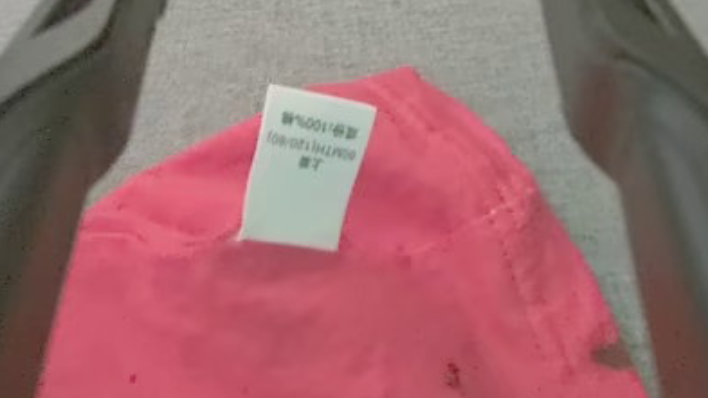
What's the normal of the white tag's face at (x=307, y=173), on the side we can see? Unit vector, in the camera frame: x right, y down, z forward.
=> x=0.05, y=0.24, z=-0.97
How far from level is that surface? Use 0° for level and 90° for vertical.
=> 48 degrees.
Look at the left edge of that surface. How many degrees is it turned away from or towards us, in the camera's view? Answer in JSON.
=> {"direction": "none", "degrees": 0}
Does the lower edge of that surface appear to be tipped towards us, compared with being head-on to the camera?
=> Nope.
